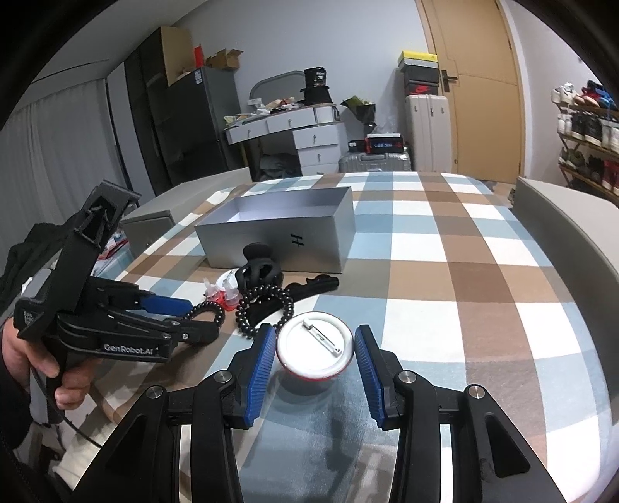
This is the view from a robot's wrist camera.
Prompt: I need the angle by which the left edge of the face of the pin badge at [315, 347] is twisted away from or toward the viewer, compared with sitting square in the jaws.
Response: toward the viewer by 1 degree

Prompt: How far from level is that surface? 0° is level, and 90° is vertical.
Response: 18 degrees

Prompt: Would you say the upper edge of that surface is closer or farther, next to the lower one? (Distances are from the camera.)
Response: farther

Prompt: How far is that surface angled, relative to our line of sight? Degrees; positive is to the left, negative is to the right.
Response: -1

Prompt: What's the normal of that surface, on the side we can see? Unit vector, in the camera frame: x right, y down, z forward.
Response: [0.00, -0.71, -0.71]

